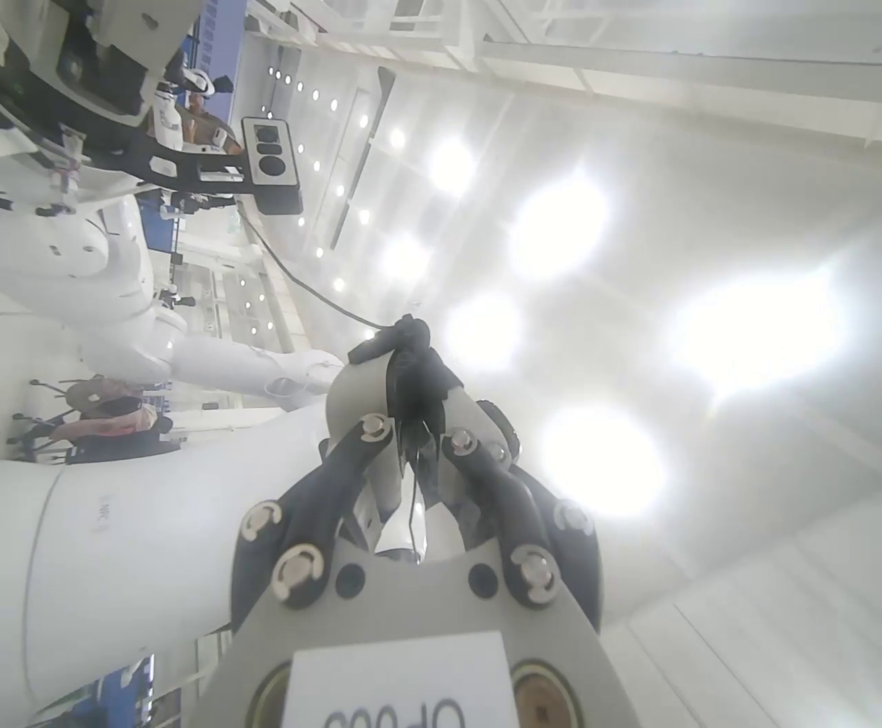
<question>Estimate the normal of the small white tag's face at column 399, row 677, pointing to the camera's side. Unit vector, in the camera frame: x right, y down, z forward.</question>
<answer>[0.10, -0.80, -0.59]</answer>
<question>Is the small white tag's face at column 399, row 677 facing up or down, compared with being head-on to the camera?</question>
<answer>up</answer>
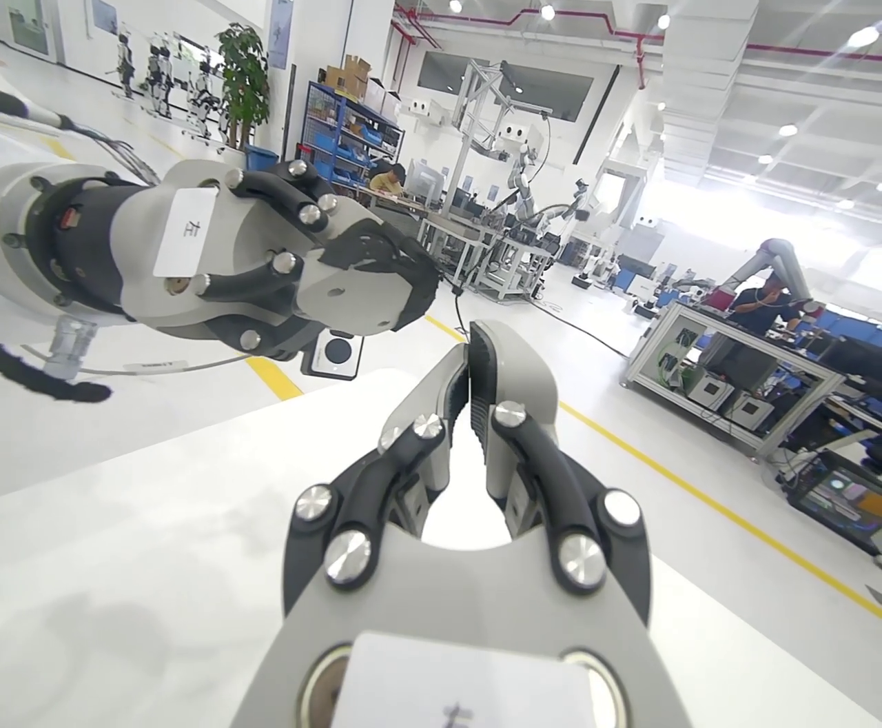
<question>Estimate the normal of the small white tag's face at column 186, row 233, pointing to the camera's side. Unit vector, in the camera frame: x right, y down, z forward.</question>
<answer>[-0.21, -0.14, -0.97]</answer>
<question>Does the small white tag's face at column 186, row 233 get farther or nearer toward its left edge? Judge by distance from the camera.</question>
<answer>farther</answer>
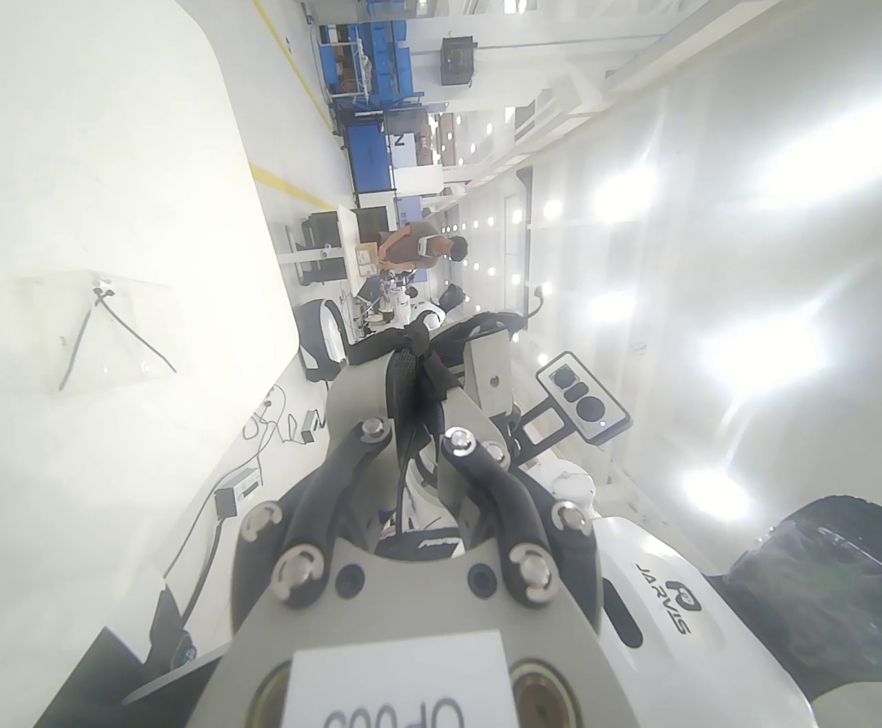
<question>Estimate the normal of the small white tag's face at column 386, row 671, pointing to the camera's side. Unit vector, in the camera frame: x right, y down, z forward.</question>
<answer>[0.03, -0.85, -0.52]</answer>
